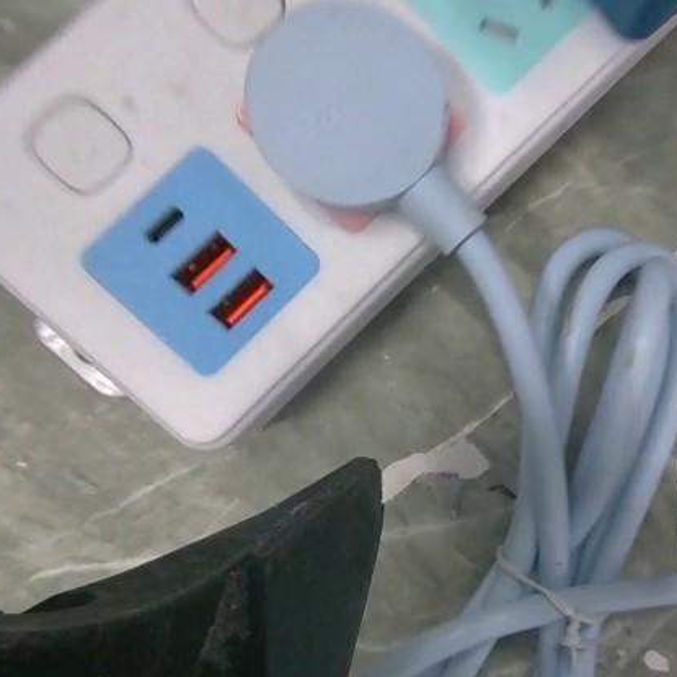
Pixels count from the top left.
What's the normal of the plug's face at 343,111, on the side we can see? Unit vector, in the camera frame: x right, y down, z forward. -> x=-0.11, y=0.06, z=-0.99
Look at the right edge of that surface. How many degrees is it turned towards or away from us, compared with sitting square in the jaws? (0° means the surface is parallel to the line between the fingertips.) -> 11° away
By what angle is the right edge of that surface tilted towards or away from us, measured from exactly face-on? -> 6° towards
